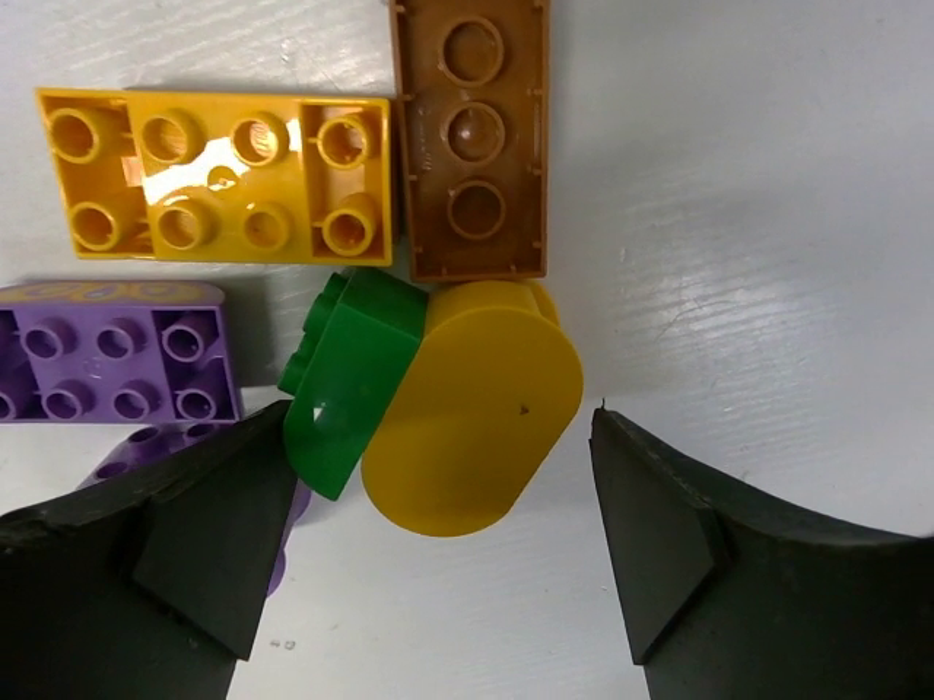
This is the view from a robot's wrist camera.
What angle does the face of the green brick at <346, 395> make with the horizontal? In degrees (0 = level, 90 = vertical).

1 degree

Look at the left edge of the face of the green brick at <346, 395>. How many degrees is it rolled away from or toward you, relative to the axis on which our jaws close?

0 degrees

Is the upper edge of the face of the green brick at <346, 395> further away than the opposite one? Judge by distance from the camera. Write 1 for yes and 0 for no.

0

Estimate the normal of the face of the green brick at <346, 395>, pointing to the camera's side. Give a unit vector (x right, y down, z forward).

x=0.00, y=0.41, z=-0.91

